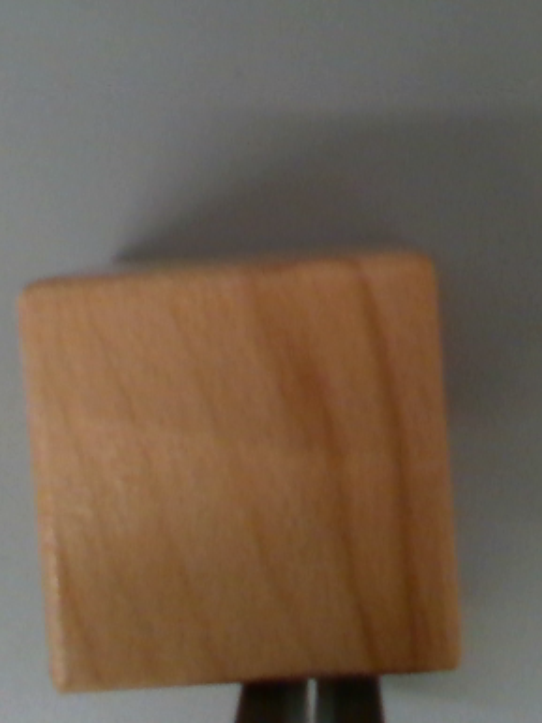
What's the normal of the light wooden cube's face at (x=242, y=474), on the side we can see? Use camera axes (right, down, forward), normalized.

x=-0.07, y=0.16, z=-0.99

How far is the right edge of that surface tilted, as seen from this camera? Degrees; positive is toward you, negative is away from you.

5

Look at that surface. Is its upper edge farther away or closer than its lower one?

closer

